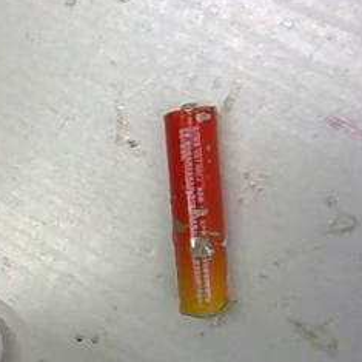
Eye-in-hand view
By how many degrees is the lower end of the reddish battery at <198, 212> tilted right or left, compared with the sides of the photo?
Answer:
Right by 5°
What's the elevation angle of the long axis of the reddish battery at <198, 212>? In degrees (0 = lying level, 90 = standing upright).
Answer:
1°
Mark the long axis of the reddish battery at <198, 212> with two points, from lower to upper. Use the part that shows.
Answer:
<207, 316> and <188, 105>
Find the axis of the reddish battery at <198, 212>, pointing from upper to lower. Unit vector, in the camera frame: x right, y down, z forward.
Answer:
[0.12, 0.99, -0.03]
